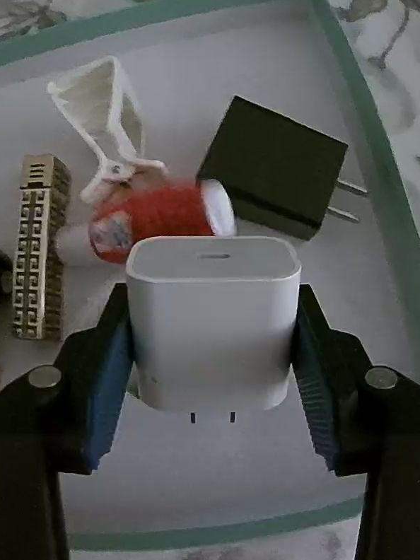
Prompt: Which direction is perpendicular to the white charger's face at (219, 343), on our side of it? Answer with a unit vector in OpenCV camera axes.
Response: (0.02, 0.38, -0.92)

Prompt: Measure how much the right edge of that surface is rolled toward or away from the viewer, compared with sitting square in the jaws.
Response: Away from the viewer by 1°.

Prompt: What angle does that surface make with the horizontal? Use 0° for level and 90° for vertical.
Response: 30°.

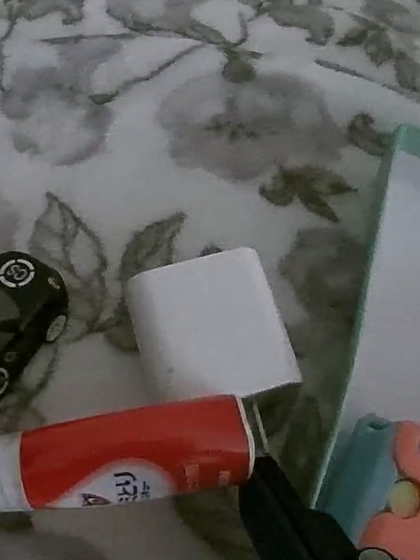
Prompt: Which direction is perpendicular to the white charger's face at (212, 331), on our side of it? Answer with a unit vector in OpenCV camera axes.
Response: (0.09, -0.44, -0.90)

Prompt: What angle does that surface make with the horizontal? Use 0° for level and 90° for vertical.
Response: 3°.

